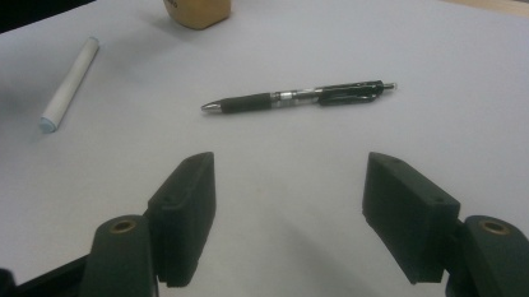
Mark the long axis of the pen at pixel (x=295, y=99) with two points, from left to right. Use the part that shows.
(x=201, y=109) and (x=395, y=88)
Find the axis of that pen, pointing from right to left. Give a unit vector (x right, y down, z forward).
[-0.99, 0.10, 0.04]
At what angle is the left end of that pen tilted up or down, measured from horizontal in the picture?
down by 6 deg
